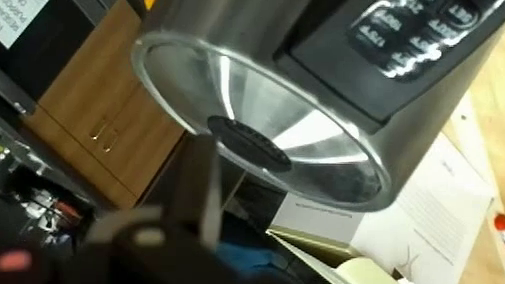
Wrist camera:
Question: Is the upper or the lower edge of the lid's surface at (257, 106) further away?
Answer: lower

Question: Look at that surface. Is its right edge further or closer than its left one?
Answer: closer

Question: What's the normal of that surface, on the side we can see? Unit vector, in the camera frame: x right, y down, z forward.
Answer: x=-0.55, y=0.73, z=-0.40

